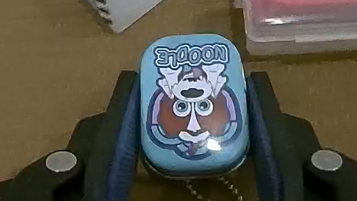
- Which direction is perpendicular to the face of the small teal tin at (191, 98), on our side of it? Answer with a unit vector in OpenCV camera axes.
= x=-0.08, y=-0.39, z=-0.92
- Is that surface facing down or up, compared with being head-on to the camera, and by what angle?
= 23° up
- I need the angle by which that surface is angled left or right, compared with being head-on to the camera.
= 3° left
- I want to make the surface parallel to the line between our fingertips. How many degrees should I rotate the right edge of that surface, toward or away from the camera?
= Turn it 3° away from the camera
